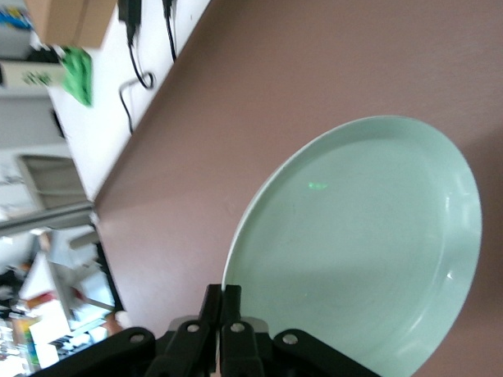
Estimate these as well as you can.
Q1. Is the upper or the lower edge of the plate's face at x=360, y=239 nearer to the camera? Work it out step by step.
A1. Normal (right, down, forward): x=0.18, y=0.22, z=-0.96
Result: Upper

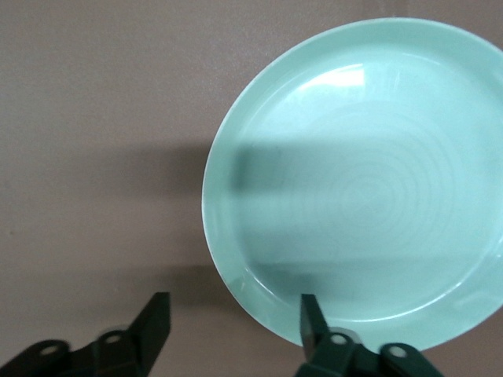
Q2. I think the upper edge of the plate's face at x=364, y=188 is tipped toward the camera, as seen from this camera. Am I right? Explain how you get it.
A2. Normal (right, down, forward): x=-0.05, y=0.22, z=-0.97
Result: Yes

